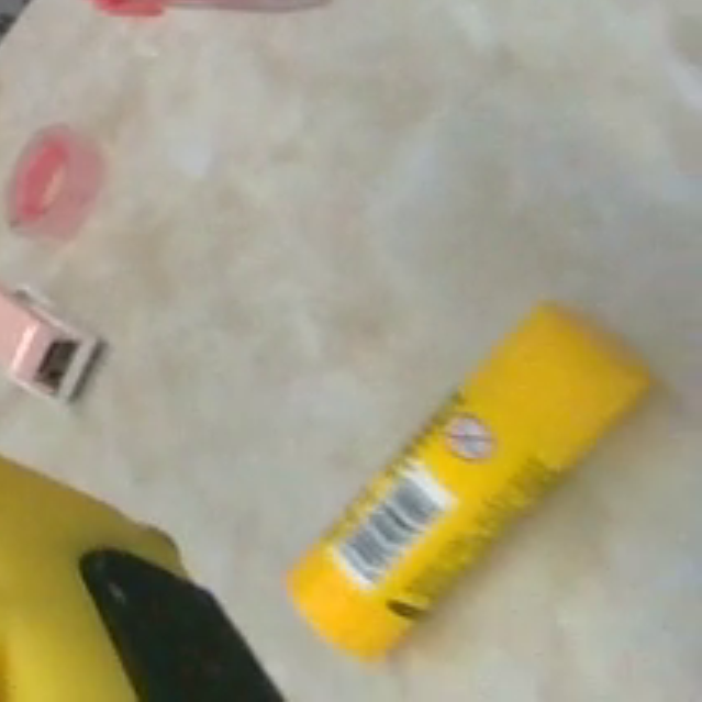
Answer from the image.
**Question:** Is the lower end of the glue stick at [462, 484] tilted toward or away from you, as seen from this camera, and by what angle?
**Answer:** away by 17 degrees

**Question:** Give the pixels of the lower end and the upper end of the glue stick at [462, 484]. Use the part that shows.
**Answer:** [320, 630] and [607, 334]

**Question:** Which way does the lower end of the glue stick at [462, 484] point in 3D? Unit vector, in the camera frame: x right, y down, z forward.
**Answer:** [-0.62, 0.74, 0.27]

